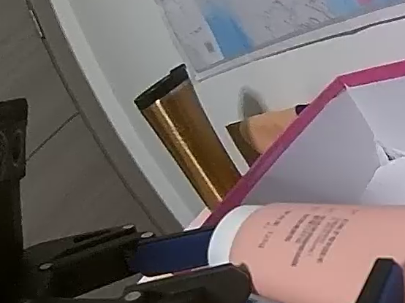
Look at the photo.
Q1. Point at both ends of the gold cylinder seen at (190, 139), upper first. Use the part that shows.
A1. (156, 80) and (228, 197)

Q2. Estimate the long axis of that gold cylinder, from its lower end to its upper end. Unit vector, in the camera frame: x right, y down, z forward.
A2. [-0.53, -0.78, -0.32]

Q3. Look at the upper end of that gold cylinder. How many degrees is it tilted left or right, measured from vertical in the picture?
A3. 31° left

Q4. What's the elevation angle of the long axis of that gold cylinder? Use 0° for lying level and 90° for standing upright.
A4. 83°

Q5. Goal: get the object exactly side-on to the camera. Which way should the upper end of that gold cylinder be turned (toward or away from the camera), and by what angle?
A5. turn it 17° away from the camera

